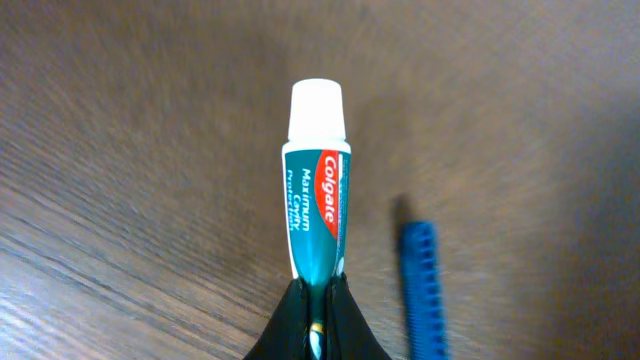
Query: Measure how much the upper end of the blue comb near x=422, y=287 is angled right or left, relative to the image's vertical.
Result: 7 degrees left
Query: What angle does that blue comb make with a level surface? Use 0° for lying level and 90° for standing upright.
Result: 5 degrees
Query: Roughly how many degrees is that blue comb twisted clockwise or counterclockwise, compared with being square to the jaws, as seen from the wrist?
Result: 8 degrees counterclockwise
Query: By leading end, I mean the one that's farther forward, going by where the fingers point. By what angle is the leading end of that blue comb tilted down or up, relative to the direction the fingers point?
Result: 59 degrees up
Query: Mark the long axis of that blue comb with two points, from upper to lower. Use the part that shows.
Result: x=414, y=222 and x=431, y=359
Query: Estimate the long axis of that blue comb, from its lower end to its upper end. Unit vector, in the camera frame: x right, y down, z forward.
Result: (-0.10, -0.99, 0.10)
